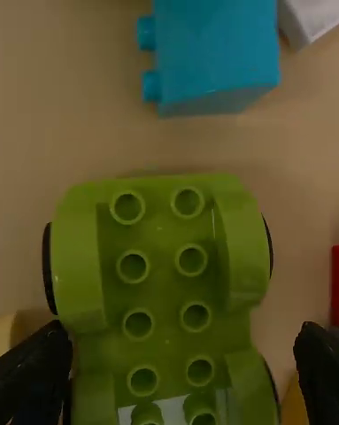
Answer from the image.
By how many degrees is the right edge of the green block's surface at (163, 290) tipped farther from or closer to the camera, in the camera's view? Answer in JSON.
{"direction": "farther", "degrees": 7}
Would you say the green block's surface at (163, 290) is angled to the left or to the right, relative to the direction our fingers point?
Right
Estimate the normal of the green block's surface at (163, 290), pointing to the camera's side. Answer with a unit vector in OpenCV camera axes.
[0.13, 0.04, -0.99]
